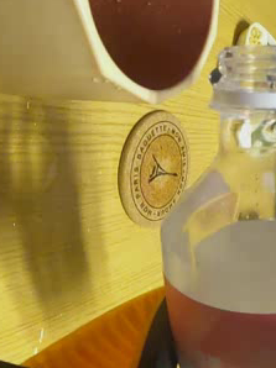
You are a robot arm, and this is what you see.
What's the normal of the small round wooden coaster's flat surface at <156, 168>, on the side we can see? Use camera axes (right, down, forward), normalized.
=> [0.78, 0.07, -0.62]
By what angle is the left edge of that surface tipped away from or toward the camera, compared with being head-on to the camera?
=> 54 degrees toward
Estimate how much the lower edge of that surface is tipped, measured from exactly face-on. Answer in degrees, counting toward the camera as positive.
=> -4
